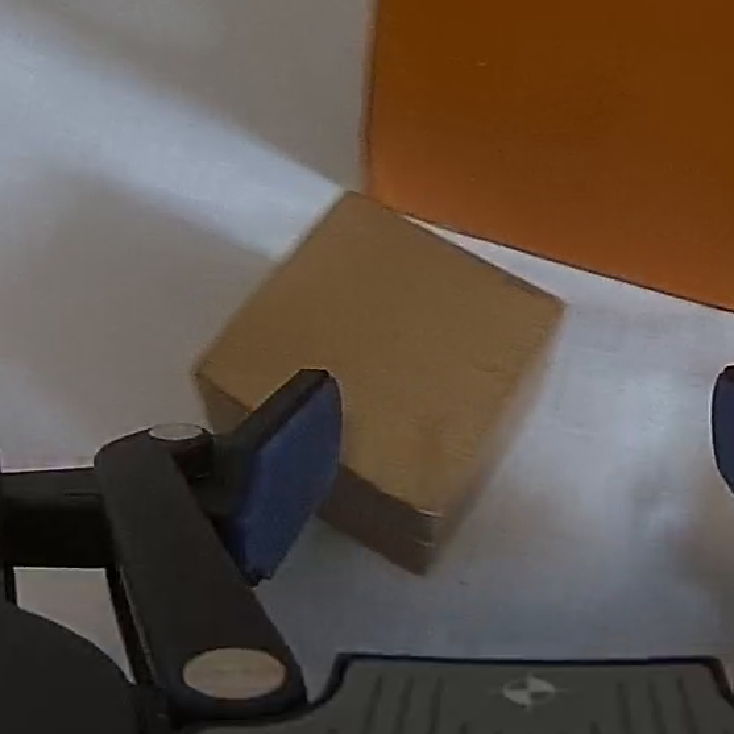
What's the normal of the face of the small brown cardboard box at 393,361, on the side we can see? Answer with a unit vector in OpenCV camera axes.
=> (0.01, -0.44, -0.90)
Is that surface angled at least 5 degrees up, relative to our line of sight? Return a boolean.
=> true
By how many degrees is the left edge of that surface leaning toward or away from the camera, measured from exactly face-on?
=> toward the camera by 2 degrees
